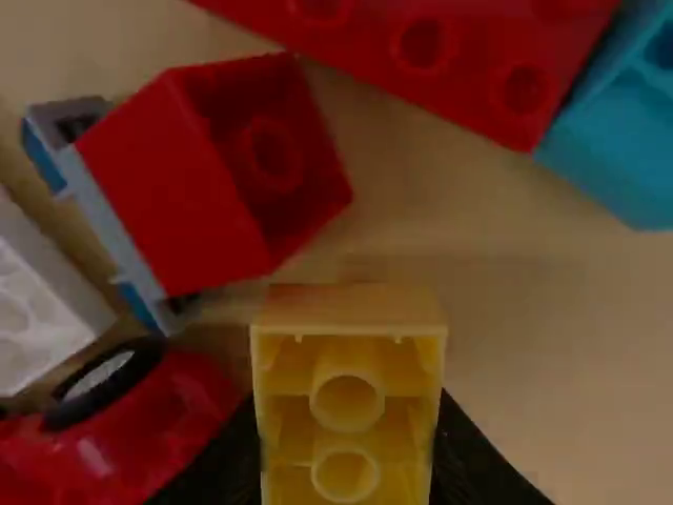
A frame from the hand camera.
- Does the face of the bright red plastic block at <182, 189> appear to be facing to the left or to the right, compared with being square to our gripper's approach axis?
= To the left
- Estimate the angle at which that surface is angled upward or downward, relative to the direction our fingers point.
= 2° upward
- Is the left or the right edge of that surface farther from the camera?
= The left edge
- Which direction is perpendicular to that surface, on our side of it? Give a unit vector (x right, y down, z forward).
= (-0.33, 0.39, -0.86)
